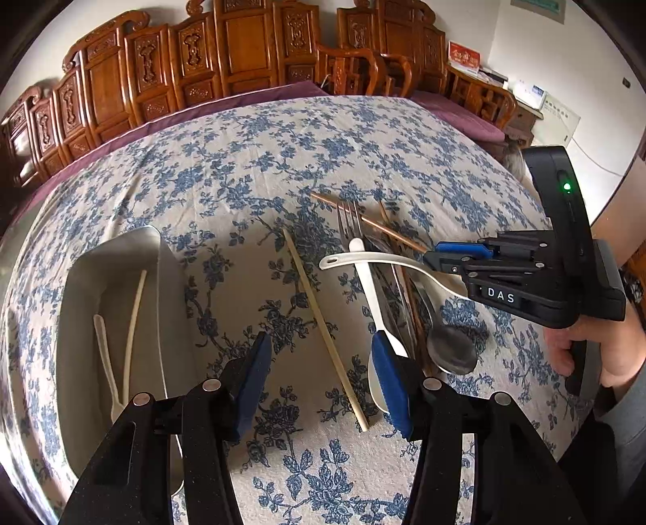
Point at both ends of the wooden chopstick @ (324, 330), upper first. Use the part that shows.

(284, 227) and (366, 431)

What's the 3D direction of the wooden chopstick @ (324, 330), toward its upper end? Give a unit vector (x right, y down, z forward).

[-0.35, -0.77, 0.54]

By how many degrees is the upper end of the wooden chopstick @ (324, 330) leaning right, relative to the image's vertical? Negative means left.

-22

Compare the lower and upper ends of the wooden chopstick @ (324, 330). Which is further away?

Upper.

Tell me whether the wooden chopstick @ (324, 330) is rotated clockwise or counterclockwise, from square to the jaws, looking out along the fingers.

Counterclockwise.

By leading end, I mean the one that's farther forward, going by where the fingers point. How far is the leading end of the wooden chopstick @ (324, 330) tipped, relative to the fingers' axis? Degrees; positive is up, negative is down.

42

